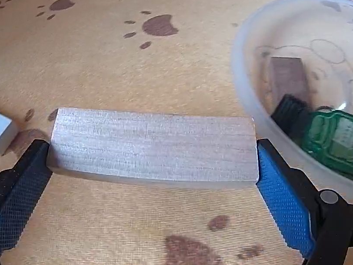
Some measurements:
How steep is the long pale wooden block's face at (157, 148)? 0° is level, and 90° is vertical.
11 deg
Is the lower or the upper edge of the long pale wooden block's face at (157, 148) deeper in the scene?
upper
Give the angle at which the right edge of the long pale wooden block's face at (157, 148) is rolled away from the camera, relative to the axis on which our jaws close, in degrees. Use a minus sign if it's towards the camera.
-3
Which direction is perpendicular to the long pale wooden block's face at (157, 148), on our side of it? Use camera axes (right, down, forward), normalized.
[0.02, -0.40, -0.92]
